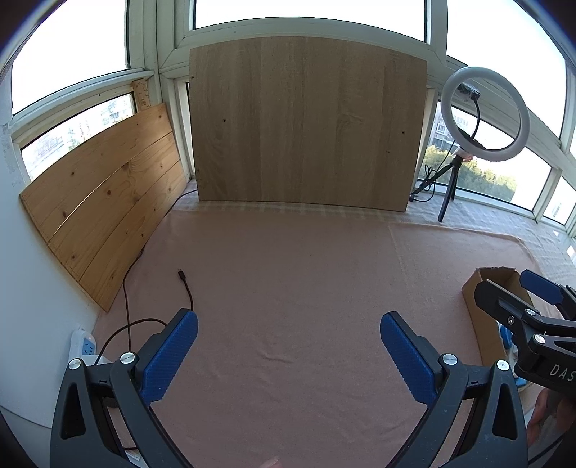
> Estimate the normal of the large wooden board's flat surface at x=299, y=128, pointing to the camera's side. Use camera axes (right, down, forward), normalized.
(-0.07, 0.52, -0.85)
